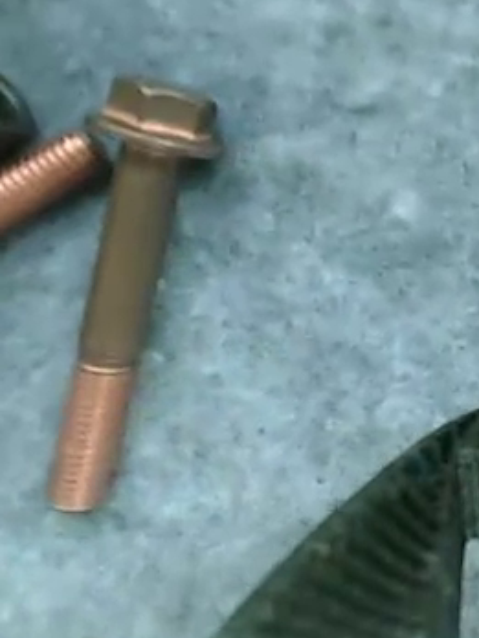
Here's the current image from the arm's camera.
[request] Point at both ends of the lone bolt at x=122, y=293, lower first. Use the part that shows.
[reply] x=75, y=512 and x=167, y=84
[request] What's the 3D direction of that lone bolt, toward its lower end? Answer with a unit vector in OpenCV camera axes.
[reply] x=-0.20, y=0.93, z=0.31
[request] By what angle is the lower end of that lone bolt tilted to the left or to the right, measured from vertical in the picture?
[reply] 12 degrees left
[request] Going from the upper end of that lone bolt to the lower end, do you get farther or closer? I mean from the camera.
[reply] farther
